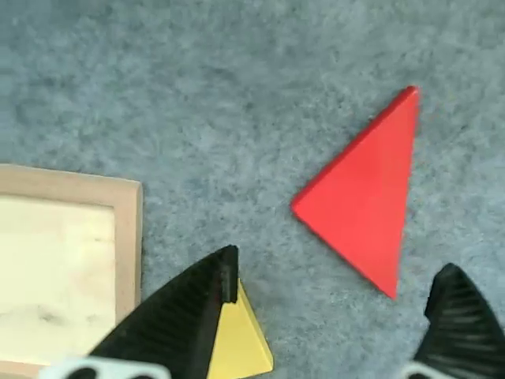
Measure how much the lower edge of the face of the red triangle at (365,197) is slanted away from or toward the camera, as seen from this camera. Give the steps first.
Normal (right, down, forward): x=0.01, y=0.35, z=-0.94
Result: 23 deg away
